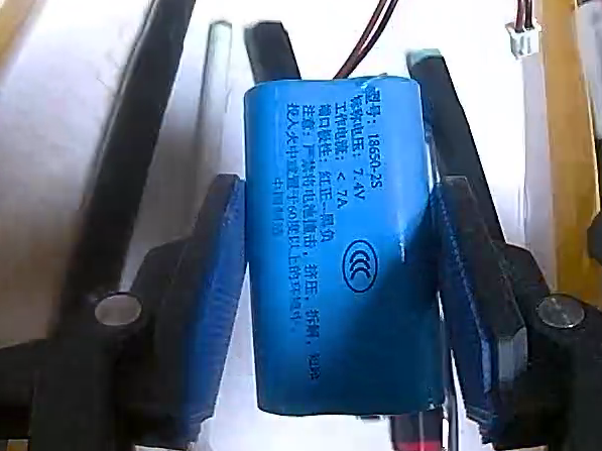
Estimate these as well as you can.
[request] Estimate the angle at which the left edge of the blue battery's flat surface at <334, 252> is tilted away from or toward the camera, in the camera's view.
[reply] 4° away.
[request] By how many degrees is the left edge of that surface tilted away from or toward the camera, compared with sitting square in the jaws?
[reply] 5° away.
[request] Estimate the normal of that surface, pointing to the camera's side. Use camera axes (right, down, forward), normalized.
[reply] (-0.13, -0.03, -0.99)
